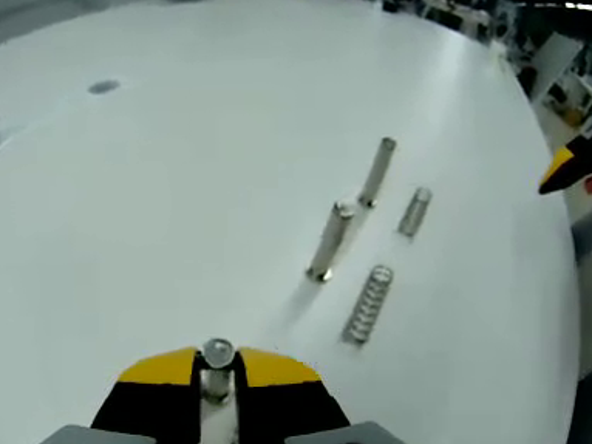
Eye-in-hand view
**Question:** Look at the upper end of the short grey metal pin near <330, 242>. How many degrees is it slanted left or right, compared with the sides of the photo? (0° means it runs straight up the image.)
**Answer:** right by 22 degrees

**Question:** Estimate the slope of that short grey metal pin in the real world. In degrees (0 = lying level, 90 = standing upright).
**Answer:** 89 degrees

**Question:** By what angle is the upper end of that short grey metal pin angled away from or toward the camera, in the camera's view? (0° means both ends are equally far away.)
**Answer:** toward the camera by 48 degrees

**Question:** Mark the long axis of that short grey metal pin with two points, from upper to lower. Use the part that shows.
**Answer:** <345, 204> and <315, 280>

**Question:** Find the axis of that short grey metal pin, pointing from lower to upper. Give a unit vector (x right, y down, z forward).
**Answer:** x=0.17, y=-0.68, z=-0.71

